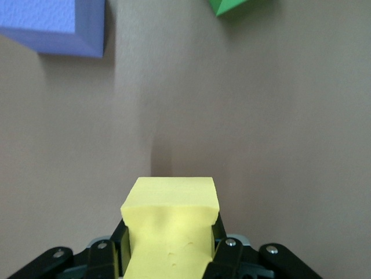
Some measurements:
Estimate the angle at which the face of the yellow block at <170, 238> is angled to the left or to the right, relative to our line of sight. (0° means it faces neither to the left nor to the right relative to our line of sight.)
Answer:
4 deg to the left
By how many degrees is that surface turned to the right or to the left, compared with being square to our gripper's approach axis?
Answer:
0 deg
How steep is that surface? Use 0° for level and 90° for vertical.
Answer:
8 deg
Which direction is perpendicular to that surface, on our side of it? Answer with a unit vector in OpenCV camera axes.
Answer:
x=0.00, y=-0.03, z=-1.00
